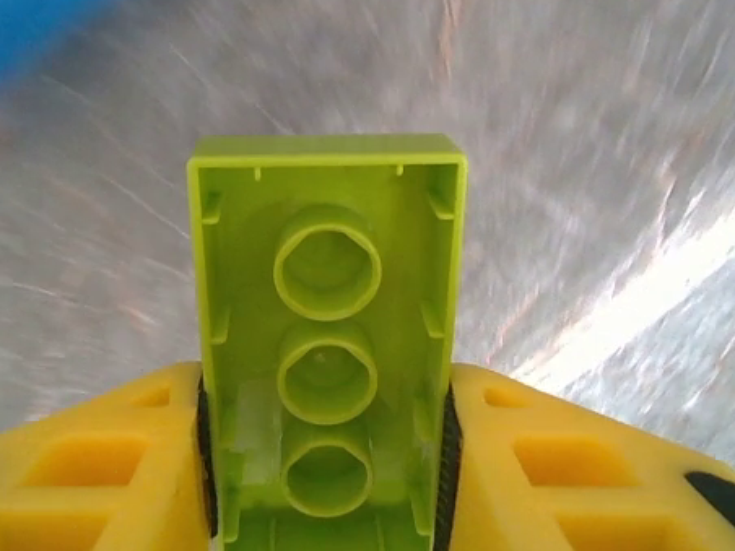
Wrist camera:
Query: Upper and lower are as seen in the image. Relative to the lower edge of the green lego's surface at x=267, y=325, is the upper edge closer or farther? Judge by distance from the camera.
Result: Closer.
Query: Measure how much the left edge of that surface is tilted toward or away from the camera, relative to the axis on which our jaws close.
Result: 3° toward the camera.
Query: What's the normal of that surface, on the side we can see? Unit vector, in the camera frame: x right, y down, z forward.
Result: [0.10, 0.40, -0.91]
